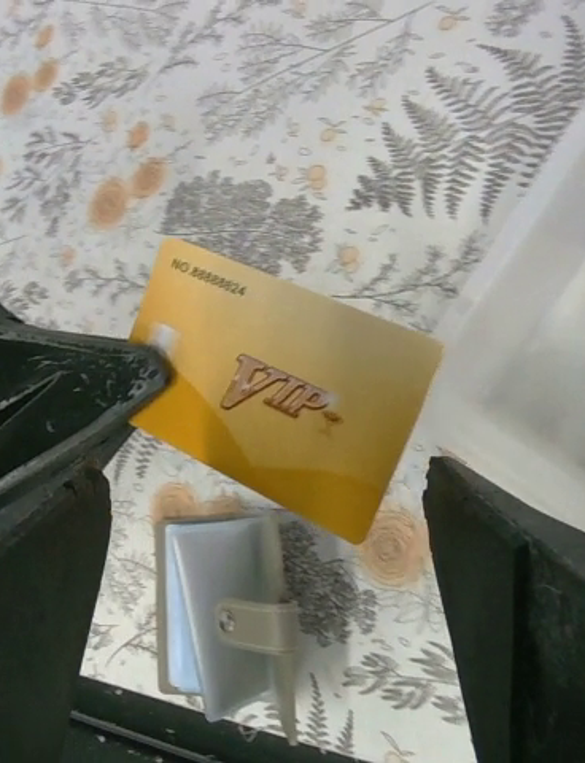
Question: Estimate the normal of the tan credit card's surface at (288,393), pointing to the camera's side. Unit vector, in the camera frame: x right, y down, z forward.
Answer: (-0.45, -0.02, -0.89)

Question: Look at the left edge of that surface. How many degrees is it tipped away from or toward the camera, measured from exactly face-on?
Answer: 27 deg away

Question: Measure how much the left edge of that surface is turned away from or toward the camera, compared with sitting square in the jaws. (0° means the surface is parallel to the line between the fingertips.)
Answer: 28 deg away

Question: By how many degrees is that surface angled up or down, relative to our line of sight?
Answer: 1 deg up

